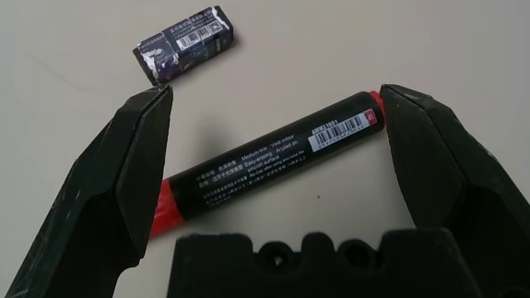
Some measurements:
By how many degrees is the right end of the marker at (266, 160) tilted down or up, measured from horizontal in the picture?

Up by 24 degrees

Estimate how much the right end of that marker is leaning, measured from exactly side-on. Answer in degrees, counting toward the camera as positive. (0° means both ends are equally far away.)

-8

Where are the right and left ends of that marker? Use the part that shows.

(385, 107) and (143, 215)

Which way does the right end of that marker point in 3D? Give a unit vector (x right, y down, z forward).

x=0.91, y=-0.40, z=0.14

